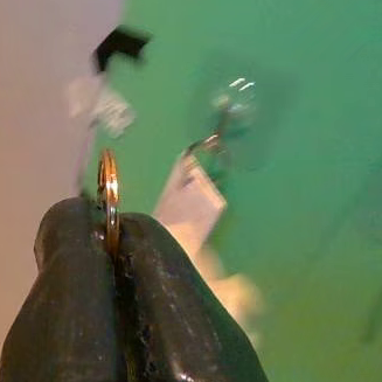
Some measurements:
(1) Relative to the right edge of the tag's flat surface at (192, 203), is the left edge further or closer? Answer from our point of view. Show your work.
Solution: Normal (right, down, forward): x=-0.59, y=0.19, z=-0.78
Result: further
